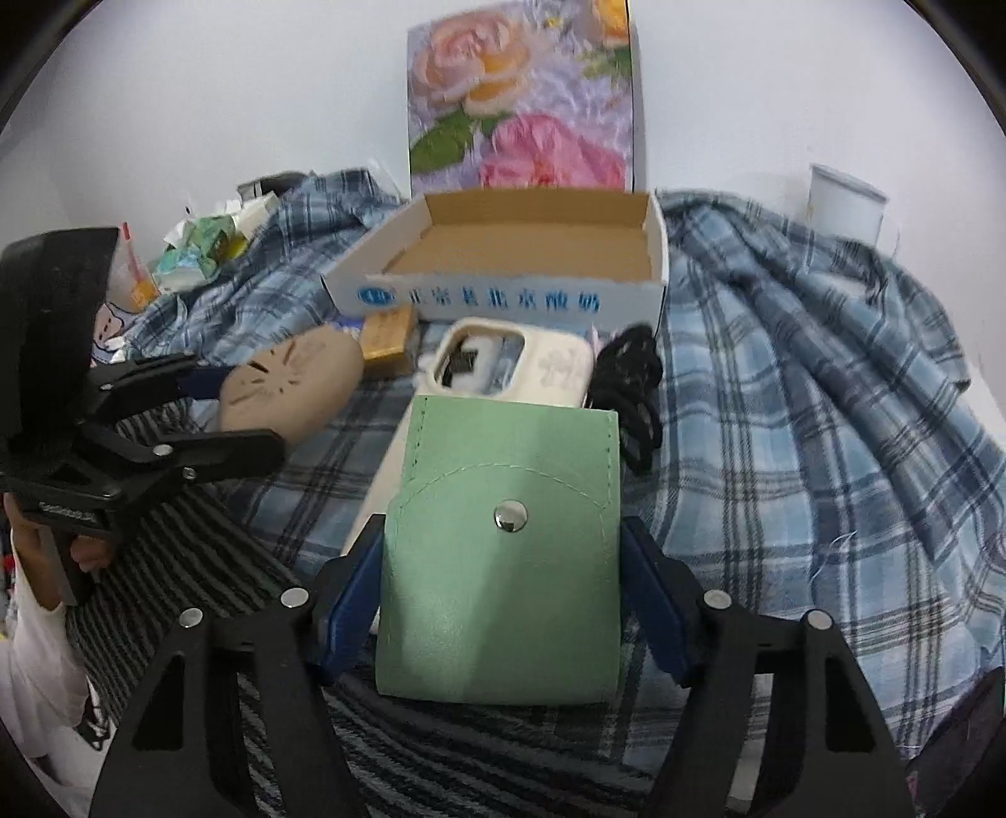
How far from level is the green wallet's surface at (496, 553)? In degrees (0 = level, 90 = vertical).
16°
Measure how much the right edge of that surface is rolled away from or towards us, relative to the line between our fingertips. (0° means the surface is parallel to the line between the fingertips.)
Away from us by 2°
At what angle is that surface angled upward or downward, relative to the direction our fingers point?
Upward by 43°
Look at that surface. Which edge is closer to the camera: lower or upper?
The lower edge
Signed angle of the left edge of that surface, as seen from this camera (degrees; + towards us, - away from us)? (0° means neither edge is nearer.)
1
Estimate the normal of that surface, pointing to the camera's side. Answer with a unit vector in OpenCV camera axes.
[0.04, -0.49, -0.87]
